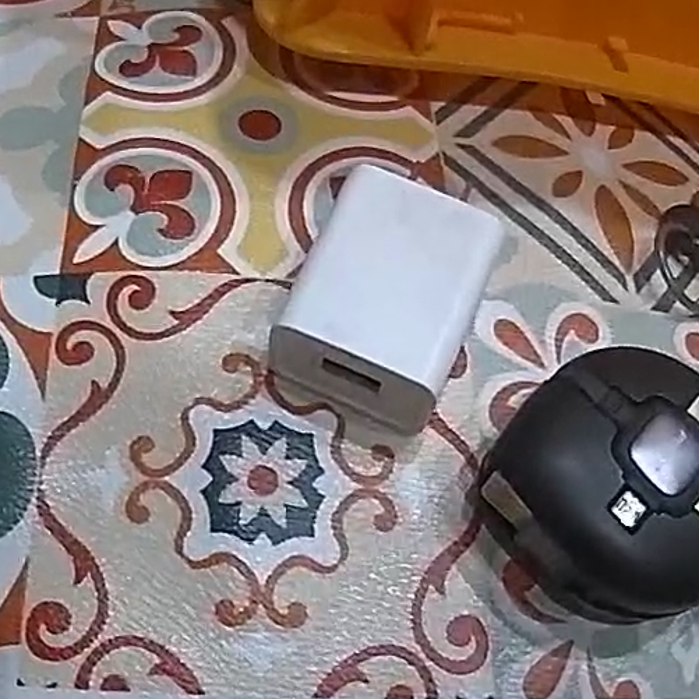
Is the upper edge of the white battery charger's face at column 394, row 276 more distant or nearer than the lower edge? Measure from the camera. More distant.
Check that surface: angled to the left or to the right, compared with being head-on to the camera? Right.
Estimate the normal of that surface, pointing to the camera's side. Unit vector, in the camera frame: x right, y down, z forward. [0.14, -0.45, -0.88]
